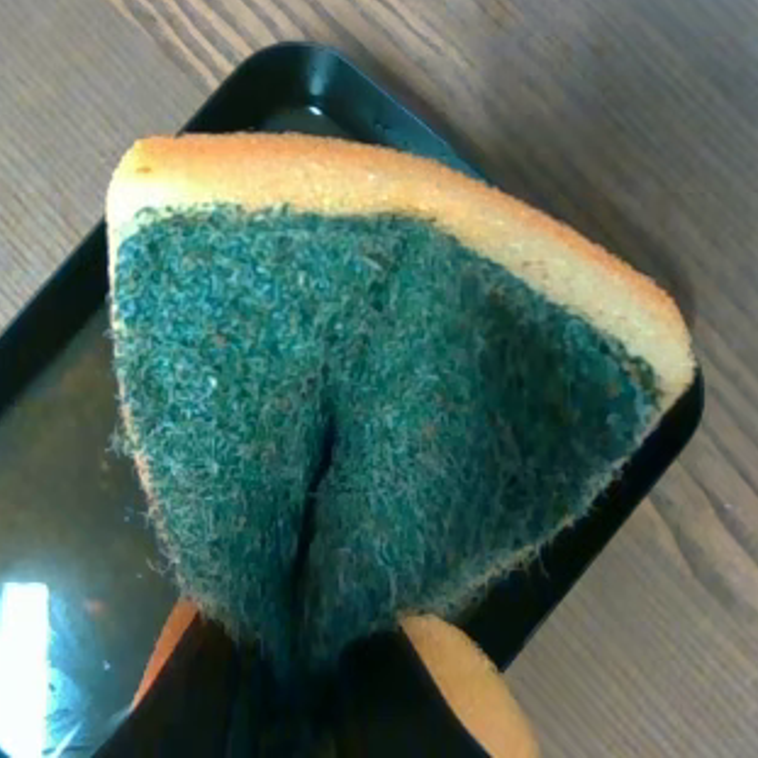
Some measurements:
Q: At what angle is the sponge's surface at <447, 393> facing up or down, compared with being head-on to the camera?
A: Down by 10 degrees.
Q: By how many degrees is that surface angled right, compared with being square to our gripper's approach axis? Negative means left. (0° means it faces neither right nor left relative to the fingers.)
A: -13
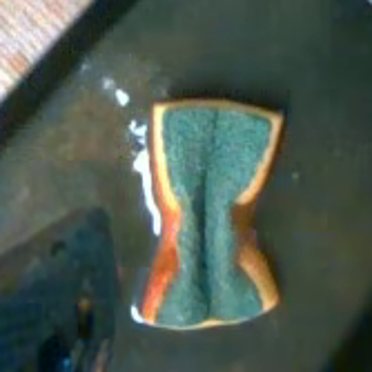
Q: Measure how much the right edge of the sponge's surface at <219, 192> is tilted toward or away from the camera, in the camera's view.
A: Away from the camera by 2 degrees.
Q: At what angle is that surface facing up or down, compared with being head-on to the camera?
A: Down by 6 degrees.
